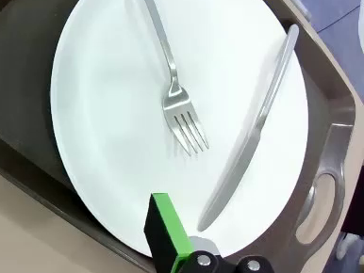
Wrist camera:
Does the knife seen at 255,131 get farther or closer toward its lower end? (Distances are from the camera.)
Closer
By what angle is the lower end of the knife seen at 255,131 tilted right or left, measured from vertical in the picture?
Left by 24 deg
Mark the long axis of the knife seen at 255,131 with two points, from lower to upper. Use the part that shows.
202,232 and 295,25
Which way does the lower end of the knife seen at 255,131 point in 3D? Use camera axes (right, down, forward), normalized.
x=-0.47, y=0.84, z=-0.26
